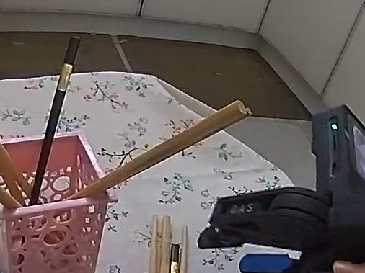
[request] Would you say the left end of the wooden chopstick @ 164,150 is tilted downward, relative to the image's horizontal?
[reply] yes
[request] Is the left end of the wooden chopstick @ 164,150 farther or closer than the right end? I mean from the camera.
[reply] farther
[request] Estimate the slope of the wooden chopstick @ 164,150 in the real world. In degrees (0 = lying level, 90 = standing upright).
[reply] 54 degrees
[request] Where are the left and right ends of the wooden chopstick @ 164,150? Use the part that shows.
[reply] 81,196 and 247,106
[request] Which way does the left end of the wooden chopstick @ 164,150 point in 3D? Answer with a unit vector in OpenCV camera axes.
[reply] (-0.75, 0.41, 0.51)
